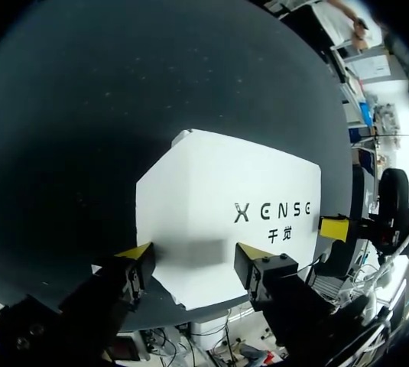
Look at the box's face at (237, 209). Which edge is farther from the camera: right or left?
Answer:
Right
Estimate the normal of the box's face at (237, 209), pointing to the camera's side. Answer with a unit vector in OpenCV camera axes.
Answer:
(0.43, 0.02, -0.90)
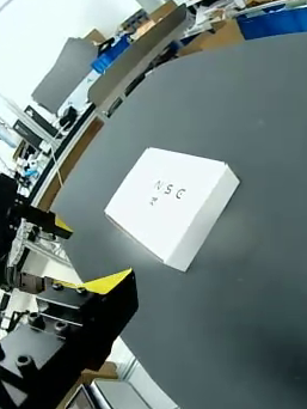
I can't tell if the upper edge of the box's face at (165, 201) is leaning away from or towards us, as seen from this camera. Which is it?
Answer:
Away
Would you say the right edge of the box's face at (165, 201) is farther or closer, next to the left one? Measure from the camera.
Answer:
Closer
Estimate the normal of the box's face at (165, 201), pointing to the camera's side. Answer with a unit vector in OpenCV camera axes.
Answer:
(-0.67, -0.46, -0.59)
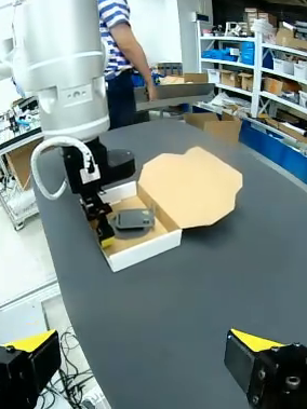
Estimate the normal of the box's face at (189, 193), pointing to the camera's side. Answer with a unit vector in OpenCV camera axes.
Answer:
(-0.22, -0.66, -0.72)
